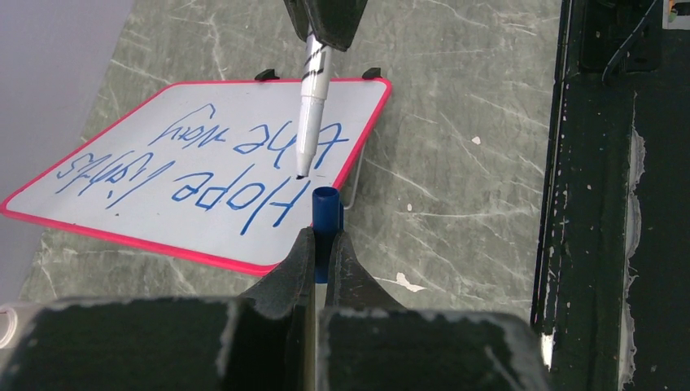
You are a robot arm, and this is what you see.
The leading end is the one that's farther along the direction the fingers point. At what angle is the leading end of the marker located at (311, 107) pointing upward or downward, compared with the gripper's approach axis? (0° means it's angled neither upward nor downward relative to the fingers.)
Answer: up by 53°
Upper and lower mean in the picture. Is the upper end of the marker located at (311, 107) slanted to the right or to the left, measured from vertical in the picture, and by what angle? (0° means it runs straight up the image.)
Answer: right by 7°
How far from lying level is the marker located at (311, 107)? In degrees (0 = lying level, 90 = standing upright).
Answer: 25°
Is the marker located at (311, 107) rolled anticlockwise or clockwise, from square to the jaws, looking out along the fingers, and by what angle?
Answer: clockwise by 10°
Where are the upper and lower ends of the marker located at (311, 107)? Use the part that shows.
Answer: (321, 29) and (302, 179)
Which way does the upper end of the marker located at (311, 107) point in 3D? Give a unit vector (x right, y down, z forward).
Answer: [0.15, -0.96, -0.23]
